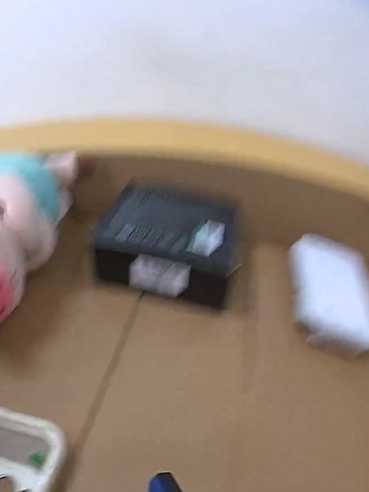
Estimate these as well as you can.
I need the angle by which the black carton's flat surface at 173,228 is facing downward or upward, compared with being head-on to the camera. 56° up
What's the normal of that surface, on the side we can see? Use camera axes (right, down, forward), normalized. [0.12, -0.80, -0.59]
